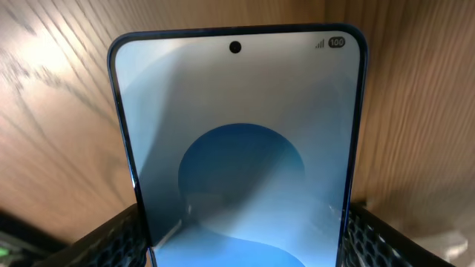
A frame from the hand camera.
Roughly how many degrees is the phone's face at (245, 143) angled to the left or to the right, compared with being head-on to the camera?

1° to the left

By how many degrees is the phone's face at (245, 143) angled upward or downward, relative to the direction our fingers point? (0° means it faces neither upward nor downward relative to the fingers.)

6° upward

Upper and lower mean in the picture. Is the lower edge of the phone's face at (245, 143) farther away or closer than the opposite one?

farther away

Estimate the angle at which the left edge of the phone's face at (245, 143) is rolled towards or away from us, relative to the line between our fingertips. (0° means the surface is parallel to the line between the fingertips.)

2° away from us

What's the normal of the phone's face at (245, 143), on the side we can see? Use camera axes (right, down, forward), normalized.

(-0.05, 0.34, -0.94)

